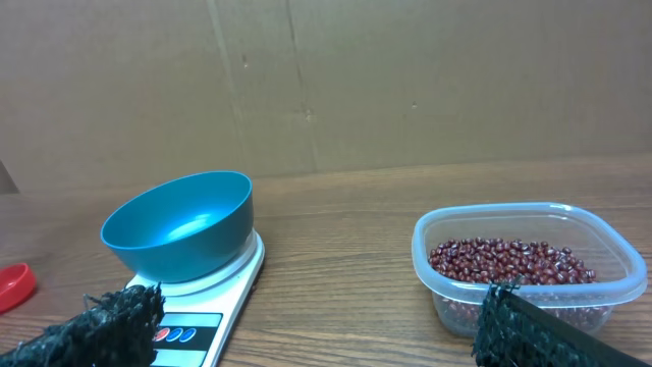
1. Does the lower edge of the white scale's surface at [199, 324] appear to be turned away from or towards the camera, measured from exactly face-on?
Towards the camera
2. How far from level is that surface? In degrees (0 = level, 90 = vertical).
6 degrees
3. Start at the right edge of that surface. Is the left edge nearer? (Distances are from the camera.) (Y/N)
N
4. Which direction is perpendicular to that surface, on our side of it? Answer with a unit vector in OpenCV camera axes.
x=-0.15, y=-0.84, z=-0.52
